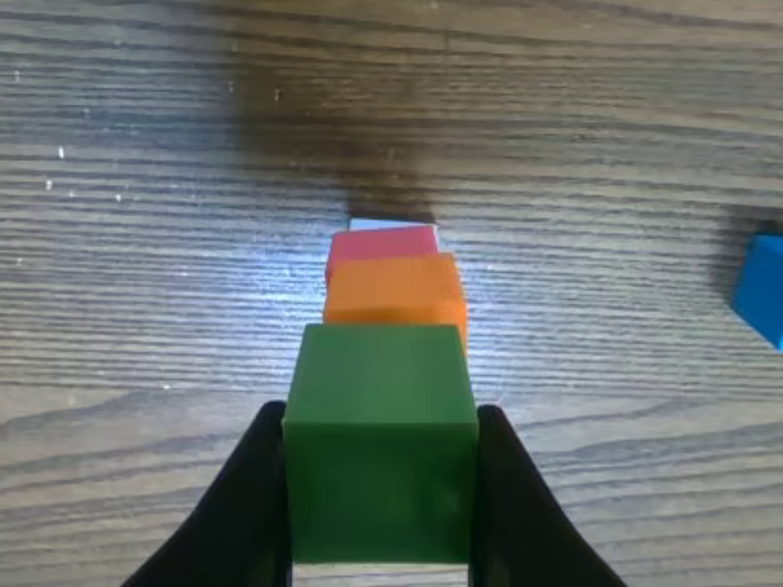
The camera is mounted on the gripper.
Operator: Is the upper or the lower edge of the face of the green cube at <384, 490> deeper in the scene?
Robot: lower
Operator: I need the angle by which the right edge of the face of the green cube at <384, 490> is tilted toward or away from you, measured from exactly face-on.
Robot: 0°
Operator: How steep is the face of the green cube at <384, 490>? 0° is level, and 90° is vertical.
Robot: 7°
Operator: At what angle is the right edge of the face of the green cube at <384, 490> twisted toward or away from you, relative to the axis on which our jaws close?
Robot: 0°
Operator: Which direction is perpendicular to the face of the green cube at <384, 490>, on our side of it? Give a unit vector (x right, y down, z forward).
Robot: [0.01, 0.28, -0.96]
